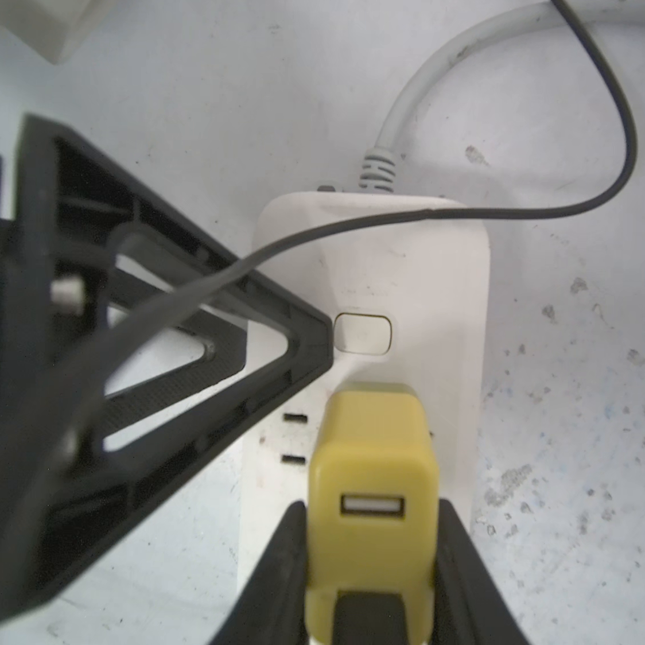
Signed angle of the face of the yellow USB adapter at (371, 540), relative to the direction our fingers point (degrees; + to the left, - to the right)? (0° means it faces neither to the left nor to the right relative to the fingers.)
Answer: 1
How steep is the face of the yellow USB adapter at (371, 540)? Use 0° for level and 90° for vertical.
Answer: 5 deg
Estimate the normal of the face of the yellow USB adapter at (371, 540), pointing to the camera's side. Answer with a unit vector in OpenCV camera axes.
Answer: x=-0.16, y=0.07, z=-0.99
